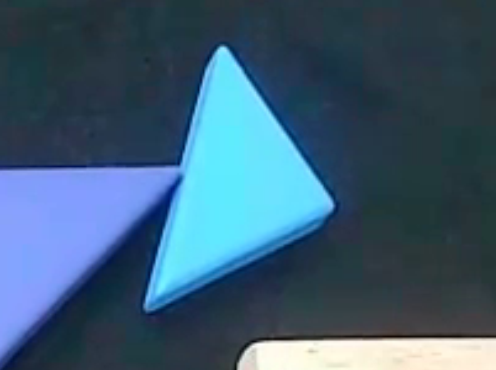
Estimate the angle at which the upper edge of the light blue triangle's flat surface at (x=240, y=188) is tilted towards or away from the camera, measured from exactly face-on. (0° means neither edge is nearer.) 29 degrees away
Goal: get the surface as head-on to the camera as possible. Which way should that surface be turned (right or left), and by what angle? turn it 21 degrees left
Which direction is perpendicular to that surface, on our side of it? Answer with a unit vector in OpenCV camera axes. [0.32, -0.46, -0.83]
